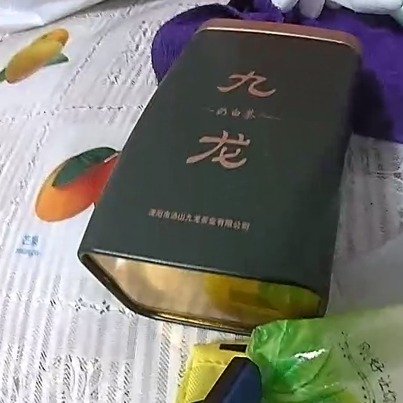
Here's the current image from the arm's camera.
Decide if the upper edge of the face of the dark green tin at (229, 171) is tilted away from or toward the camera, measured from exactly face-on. Away.
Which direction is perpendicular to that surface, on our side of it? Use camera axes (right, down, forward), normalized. x=-0.17, y=-0.55, z=-0.82
